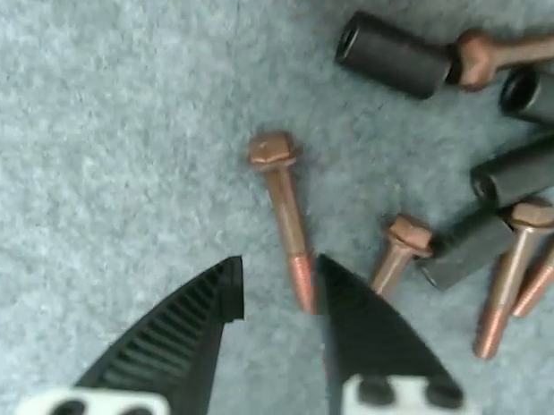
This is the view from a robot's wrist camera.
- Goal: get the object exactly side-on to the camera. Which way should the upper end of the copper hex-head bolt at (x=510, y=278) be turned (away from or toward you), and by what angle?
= Turn it 27 deg away from me
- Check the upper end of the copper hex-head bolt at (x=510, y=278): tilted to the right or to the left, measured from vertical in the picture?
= Right
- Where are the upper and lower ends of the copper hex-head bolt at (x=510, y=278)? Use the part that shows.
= (x=541, y=199) and (x=479, y=357)
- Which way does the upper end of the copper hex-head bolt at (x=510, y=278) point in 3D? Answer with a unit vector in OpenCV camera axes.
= (0.09, -0.90, -0.42)
